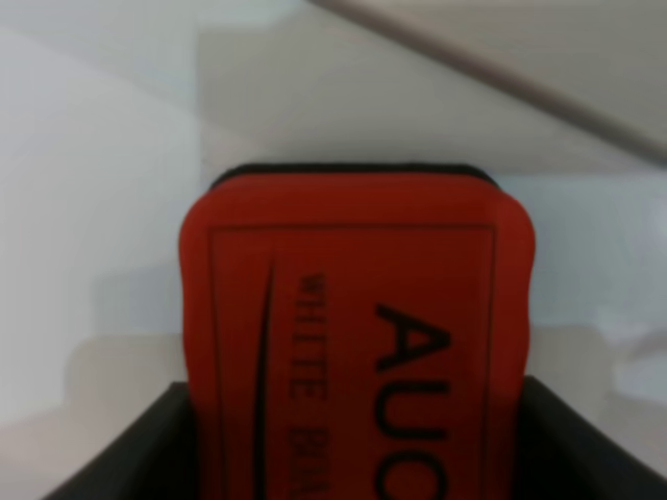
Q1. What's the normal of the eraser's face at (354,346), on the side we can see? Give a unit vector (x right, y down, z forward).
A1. x=-0.01, y=0.23, z=-0.97

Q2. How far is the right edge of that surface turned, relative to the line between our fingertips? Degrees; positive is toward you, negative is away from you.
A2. 2

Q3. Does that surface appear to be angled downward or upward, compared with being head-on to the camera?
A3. Down.

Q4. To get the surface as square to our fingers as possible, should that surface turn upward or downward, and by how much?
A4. Turn it down by 9°.

